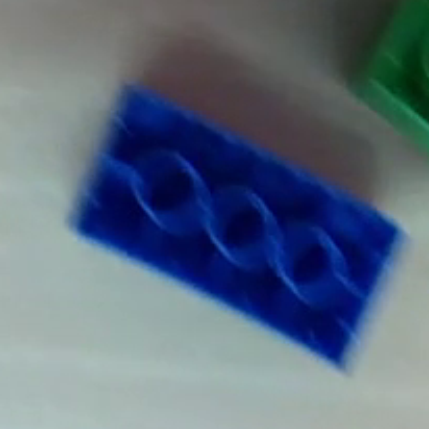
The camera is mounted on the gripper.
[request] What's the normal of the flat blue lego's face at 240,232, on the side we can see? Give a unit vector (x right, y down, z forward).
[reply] (0.08, 0.09, -0.99)
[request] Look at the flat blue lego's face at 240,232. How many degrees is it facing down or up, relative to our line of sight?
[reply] 6° down
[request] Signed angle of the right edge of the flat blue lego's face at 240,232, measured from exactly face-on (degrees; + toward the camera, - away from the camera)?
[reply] -6
